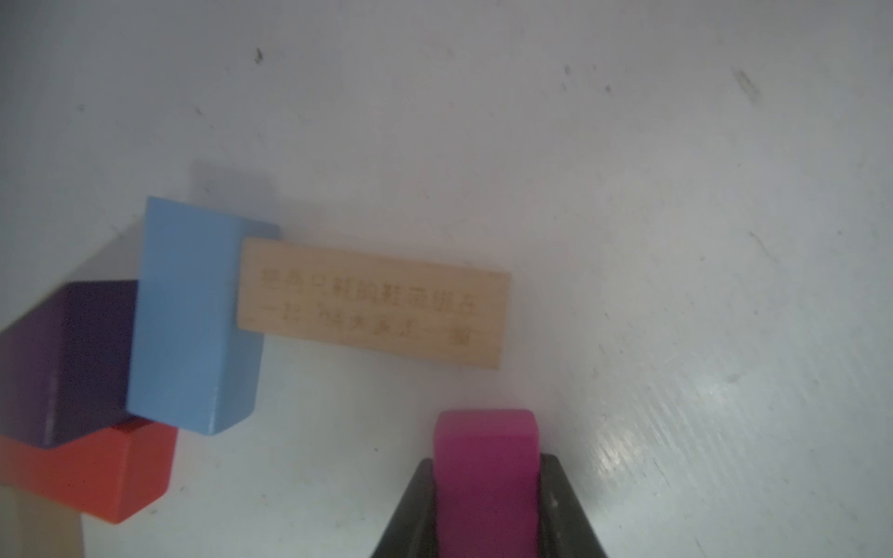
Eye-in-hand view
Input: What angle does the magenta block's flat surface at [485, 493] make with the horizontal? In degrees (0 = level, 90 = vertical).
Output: 8 degrees.
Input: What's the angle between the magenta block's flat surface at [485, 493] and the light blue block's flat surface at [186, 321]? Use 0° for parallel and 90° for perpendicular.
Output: 6 degrees.
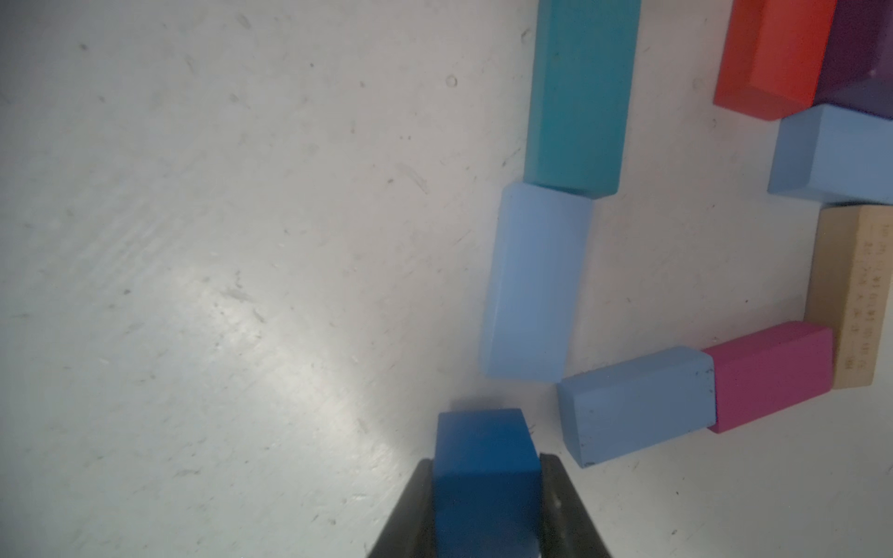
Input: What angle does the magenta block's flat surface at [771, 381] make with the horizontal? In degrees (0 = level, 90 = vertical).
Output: 4 degrees.
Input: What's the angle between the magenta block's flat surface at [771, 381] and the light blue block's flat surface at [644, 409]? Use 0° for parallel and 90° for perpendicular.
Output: 2 degrees.
